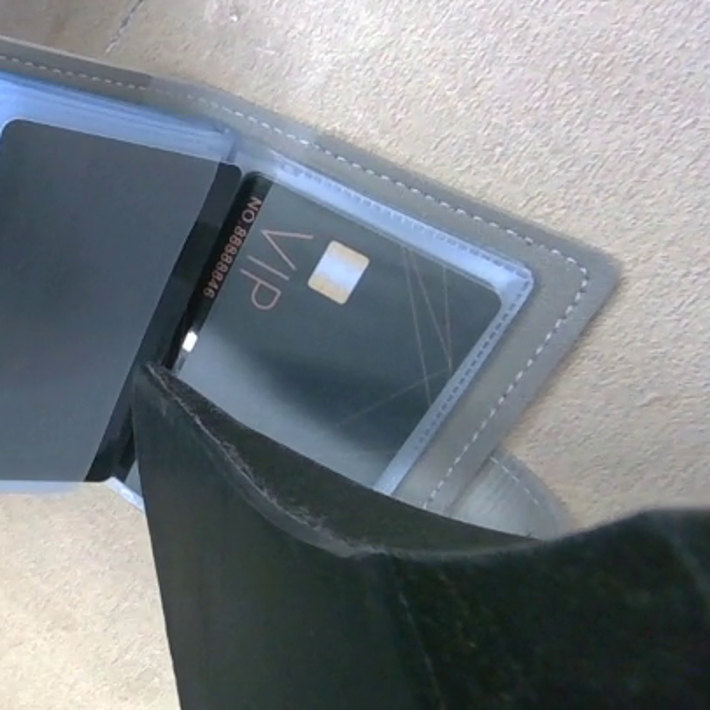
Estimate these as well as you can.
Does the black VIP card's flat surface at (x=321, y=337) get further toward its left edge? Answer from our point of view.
yes

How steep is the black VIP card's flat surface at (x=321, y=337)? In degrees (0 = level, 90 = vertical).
4°

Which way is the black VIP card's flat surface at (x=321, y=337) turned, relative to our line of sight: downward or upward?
down

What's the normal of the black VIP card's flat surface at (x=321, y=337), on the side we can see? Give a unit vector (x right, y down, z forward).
(-0.15, 0.23, -0.96)

